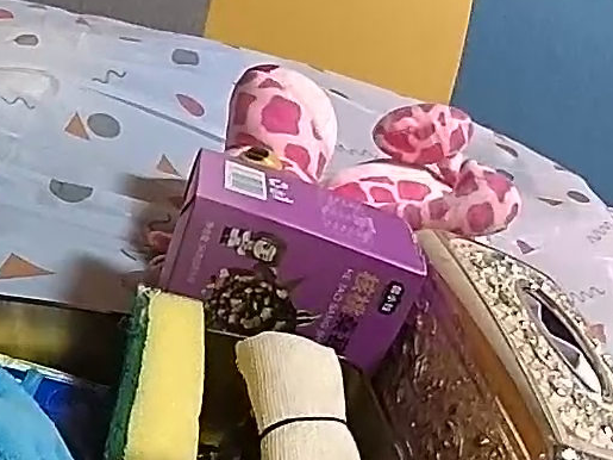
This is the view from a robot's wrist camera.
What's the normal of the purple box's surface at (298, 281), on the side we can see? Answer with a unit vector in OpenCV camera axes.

[0.09, 0.40, -0.91]

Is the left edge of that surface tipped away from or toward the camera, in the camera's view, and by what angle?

Toward the camera by 4 degrees.

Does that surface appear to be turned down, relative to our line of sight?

Yep.

